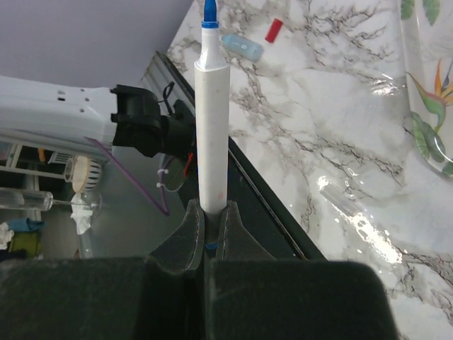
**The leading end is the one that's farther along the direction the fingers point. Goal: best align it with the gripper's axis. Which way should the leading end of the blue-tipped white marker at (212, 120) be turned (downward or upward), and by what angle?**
Turn it down by 75°.

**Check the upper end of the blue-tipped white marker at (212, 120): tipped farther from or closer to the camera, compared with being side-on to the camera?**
Closer.

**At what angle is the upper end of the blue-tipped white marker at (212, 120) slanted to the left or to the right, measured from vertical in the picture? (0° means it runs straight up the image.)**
Left by 1°.

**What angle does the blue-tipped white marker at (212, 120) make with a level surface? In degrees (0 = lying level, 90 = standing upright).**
31°.

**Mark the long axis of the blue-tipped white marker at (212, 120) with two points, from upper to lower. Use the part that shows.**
(211, 0) and (214, 225)

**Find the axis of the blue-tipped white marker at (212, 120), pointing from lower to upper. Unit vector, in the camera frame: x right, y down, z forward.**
x=0.02, y=-0.83, z=-0.56

